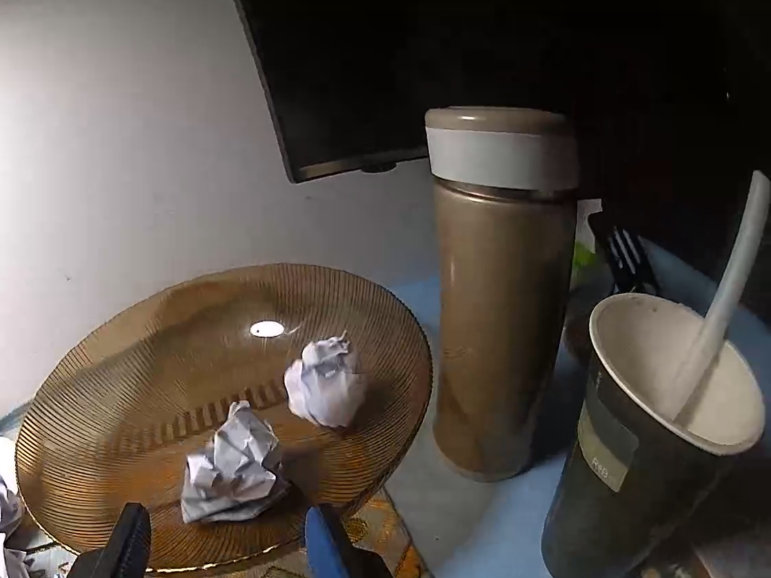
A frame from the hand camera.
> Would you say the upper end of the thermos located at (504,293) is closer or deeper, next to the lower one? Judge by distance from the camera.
closer
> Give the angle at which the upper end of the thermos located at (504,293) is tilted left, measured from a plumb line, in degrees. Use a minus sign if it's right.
0
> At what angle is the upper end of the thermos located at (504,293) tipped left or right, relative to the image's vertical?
4° right
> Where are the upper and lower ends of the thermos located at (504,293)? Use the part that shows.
(500,107) and (472,478)
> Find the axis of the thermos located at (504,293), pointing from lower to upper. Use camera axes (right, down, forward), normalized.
[-0.05, -0.89, -0.45]
